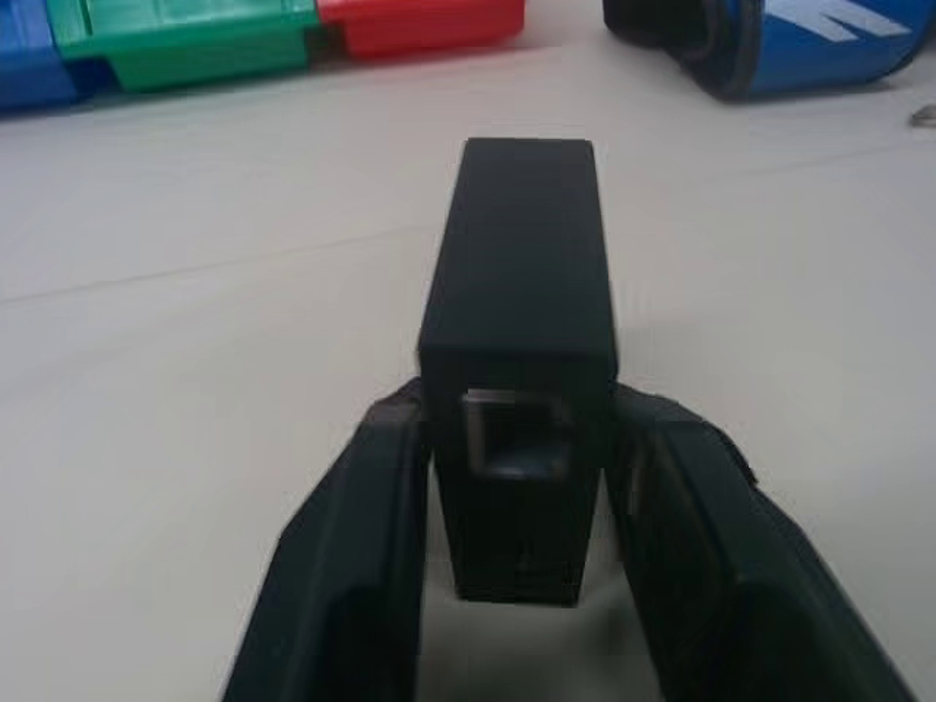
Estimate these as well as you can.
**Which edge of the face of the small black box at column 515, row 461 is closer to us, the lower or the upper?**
Upper

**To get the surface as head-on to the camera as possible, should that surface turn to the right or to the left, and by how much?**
Turn it 6° right

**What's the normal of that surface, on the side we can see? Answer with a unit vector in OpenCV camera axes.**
[-0.14, 0.54, -0.83]

